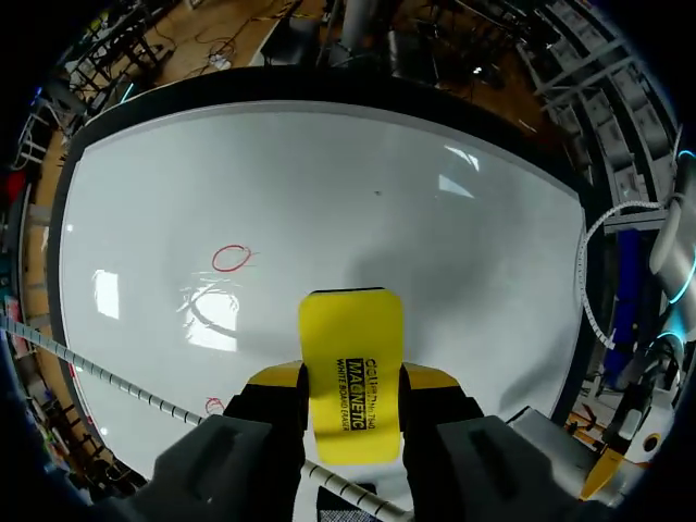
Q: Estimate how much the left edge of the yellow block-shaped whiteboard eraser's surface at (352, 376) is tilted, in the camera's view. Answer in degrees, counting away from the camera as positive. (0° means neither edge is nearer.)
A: 0
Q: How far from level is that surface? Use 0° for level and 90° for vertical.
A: 9 deg
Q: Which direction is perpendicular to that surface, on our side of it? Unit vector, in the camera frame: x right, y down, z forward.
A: [-0.02, -0.09, -1.00]
